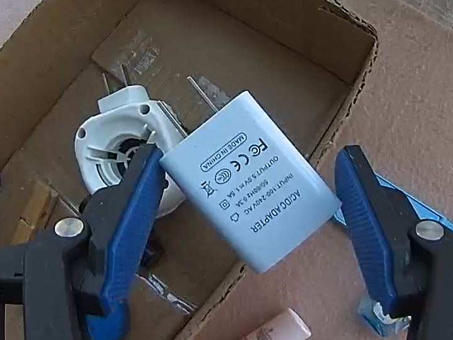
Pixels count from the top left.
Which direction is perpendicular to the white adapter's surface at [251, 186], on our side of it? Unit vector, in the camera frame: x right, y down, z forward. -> (-0.04, 0.01, -1.00)
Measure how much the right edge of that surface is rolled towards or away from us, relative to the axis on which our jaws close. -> 1 degree away
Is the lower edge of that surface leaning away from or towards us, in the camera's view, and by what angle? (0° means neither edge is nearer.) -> 3 degrees away
